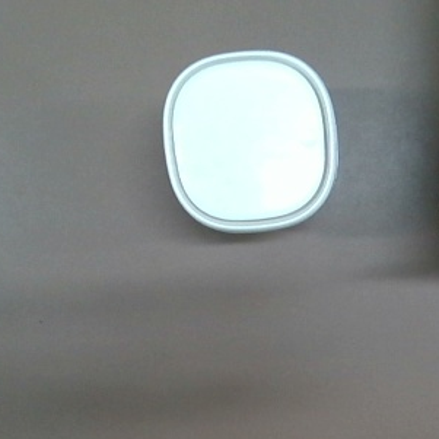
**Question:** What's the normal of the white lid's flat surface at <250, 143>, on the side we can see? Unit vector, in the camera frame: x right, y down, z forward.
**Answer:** [-0.12, -0.02, -0.99]

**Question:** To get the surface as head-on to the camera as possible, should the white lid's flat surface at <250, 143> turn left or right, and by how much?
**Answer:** turn it right by 4 degrees

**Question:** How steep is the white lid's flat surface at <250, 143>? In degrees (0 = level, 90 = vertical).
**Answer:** 2 degrees

